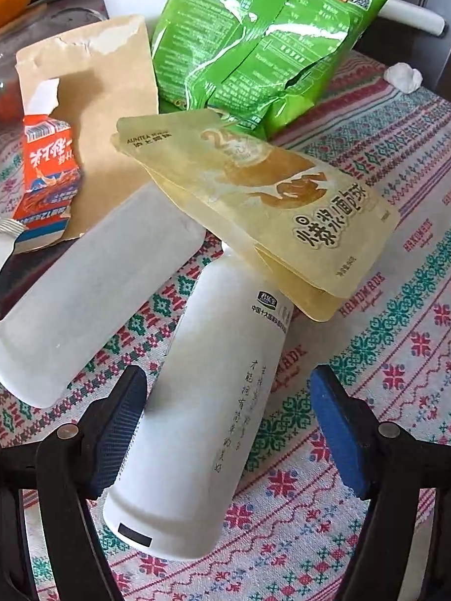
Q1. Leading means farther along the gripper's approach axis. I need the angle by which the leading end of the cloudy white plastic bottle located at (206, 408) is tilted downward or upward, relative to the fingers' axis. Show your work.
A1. Ends: upper (258, 257); lower (152, 555)
Axis, lower to upper (right, down, forward): x=0.32, y=-0.87, z=0.37
Fingers: x=0.01, y=-0.29, z=0.96
Result: 50 degrees up.

